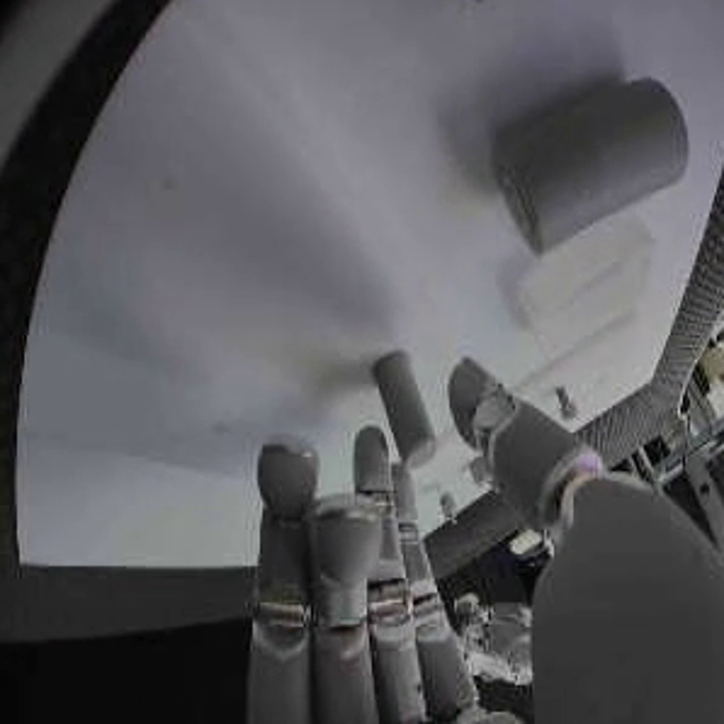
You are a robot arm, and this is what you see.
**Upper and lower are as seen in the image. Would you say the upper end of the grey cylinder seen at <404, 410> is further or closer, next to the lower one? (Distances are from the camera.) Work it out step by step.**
Ends: upper <386, 356>; lower <423, 463>
Axis, lower to upper (right, down, forward): [-0.26, -0.69, 0.68]
Result: Further

